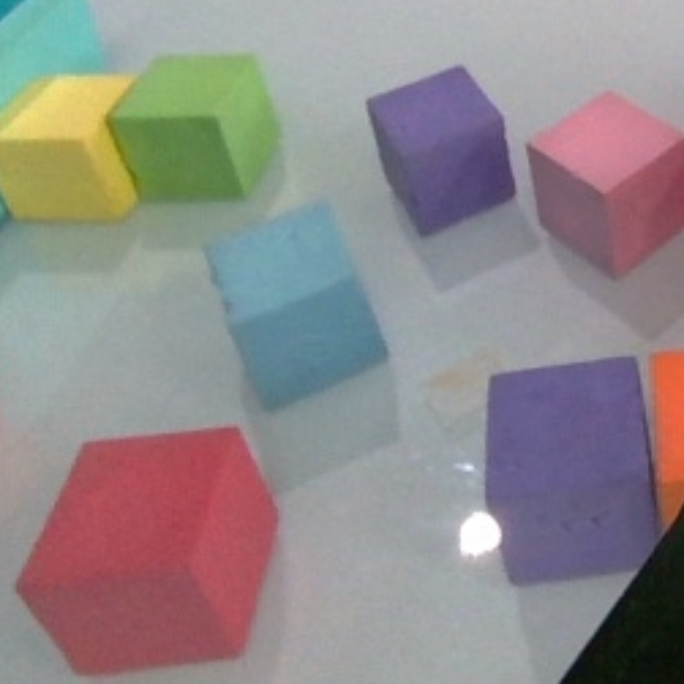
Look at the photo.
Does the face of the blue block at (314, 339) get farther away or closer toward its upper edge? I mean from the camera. closer
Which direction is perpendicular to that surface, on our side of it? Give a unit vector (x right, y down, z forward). (0.30, 0.65, -0.70)
